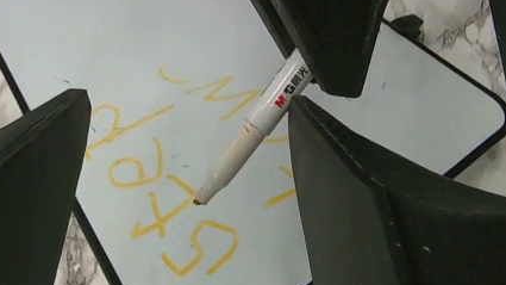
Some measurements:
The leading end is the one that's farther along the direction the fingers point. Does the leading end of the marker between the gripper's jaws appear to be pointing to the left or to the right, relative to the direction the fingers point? Right.
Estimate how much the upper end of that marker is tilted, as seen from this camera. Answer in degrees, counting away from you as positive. -2
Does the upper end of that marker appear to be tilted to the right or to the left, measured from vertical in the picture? Right.
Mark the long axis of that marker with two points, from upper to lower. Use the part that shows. (x=306, y=56) and (x=200, y=207)
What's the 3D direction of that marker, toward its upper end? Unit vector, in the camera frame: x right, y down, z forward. [0.58, -0.81, -0.06]
